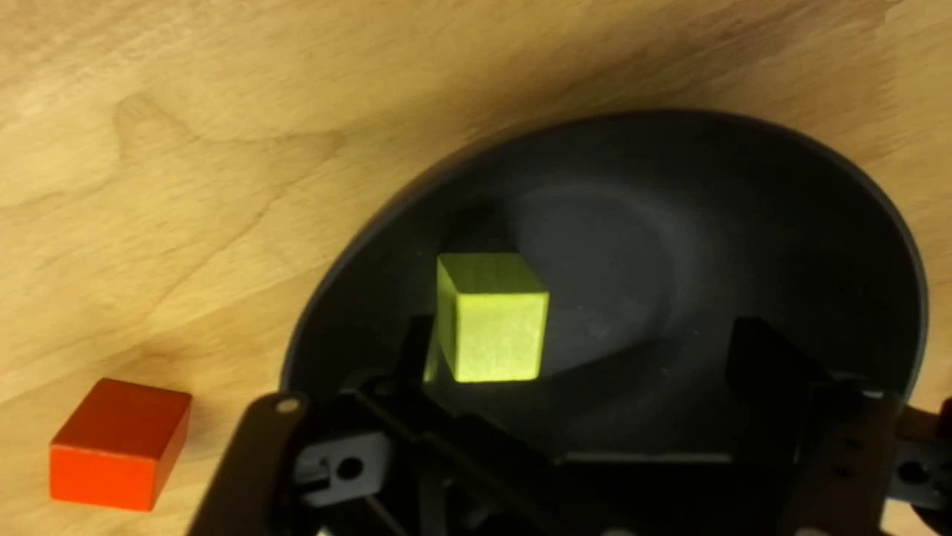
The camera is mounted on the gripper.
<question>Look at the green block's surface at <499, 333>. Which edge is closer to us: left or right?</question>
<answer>The left edge.</answer>
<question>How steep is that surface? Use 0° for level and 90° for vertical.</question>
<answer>2°.</answer>
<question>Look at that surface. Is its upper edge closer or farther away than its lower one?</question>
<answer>Closer.</answer>
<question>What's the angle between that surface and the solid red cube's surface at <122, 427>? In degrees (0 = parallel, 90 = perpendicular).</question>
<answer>88°.</answer>
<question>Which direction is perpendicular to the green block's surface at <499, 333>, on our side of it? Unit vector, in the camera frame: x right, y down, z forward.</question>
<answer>(0.12, 0.48, -0.87)</answer>
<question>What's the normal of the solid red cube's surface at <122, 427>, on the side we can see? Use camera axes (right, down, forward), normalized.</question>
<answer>(0.34, -0.83, -0.45)</answer>
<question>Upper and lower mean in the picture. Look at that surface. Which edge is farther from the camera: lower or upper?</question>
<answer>The upper edge.</answer>
